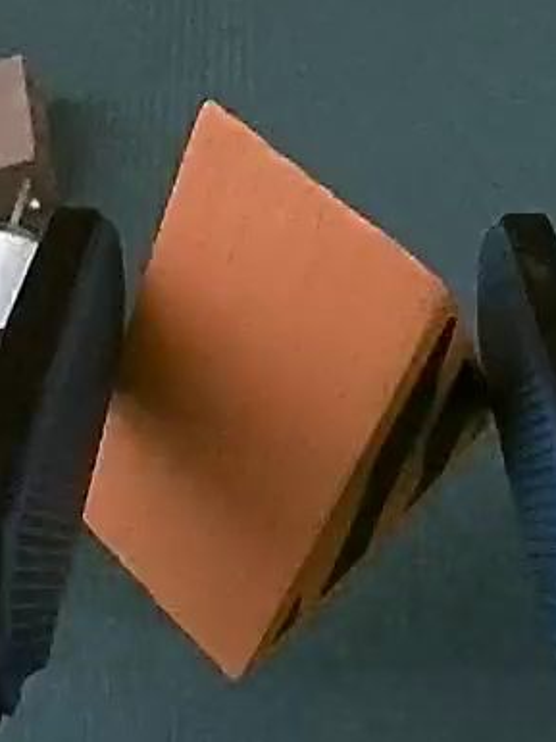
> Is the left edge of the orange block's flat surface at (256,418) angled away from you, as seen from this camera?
yes
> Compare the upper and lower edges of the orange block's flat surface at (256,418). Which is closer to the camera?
the upper edge
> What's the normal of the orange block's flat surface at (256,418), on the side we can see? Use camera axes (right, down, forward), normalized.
[-0.60, 0.20, -0.77]
